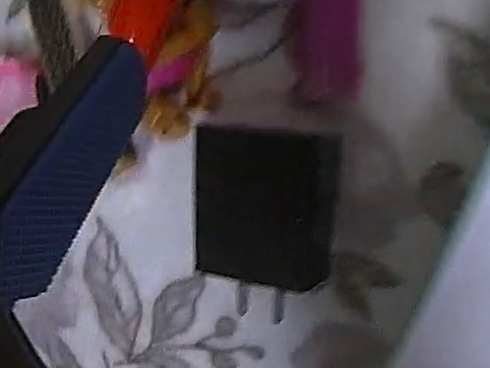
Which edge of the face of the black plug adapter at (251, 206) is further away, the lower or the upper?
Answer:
lower
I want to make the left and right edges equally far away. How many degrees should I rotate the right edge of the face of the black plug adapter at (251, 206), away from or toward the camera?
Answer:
turn it away from the camera by 23 deg
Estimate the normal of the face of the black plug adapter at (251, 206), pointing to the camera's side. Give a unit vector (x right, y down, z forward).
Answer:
x=-0.39, y=0.14, z=-0.91
